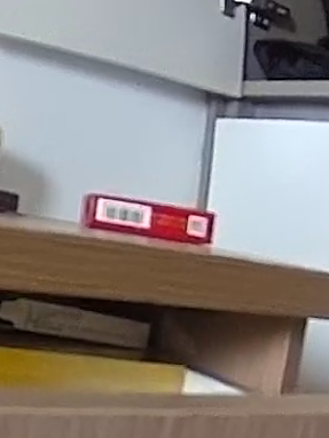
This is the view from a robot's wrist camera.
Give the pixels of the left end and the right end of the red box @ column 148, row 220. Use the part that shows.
column 81, row 210 and column 213, row 230
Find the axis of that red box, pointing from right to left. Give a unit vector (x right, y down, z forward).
x=-0.98, y=-0.13, z=-0.15
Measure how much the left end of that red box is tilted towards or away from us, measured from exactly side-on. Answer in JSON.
{"direction": "towards", "degrees": 8}
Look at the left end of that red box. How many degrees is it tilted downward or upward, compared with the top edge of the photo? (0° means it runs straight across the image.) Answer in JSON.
{"direction": "up", "degrees": 9}
